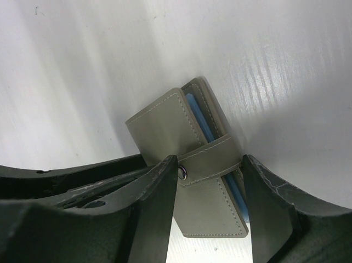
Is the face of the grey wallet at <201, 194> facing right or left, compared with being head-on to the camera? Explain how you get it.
Normal (right, down, forward): [-0.66, 0.28, -0.70]
Result: Left.
